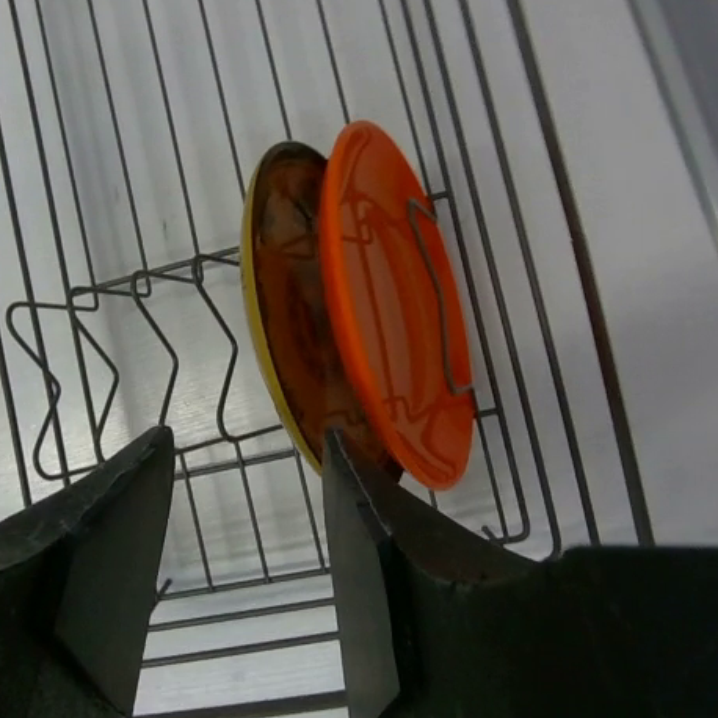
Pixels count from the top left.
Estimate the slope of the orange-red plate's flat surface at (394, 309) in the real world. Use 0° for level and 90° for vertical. 67°
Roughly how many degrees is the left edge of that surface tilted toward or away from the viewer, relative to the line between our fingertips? Toward the viewer by 55°
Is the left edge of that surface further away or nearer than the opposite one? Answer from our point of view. Nearer
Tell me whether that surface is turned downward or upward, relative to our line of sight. Upward
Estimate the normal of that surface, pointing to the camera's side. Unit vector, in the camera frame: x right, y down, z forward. [0.89, -0.21, -0.41]
